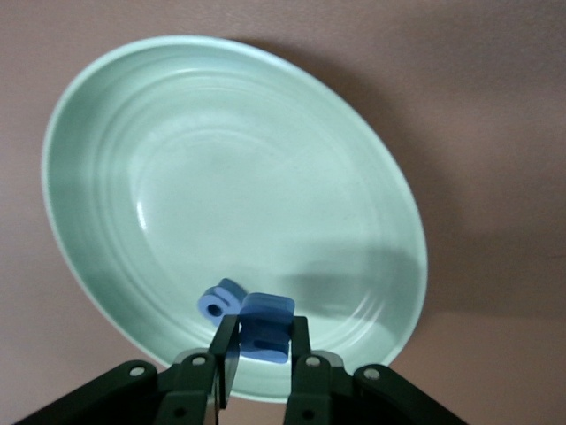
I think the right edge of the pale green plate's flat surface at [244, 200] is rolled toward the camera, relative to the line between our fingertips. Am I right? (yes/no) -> yes
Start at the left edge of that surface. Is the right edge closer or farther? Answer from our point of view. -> closer
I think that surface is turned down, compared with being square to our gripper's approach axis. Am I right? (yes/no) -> yes
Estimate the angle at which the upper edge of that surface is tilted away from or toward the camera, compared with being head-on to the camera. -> toward the camera by 26°
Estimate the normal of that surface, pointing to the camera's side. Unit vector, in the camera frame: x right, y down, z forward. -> x=-0.31, y=0.42, z=-0.85
